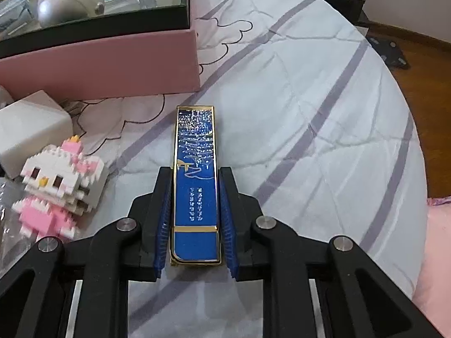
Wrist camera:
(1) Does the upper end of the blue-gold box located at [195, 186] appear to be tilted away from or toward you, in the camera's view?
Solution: away from me
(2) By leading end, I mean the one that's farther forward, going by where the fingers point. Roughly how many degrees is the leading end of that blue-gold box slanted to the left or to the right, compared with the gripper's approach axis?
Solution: 1° to the left
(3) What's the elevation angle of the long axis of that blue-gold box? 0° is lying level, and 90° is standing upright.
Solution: 3°
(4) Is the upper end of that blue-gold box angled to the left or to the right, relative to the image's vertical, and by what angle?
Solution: 1° to the left
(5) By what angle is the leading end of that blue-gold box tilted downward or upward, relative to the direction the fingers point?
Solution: 35° upward
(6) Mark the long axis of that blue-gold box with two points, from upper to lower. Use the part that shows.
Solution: [193, 106] and [196, 265]
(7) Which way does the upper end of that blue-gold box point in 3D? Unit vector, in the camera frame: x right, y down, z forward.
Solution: [-0.09, -0.88, 0.46]
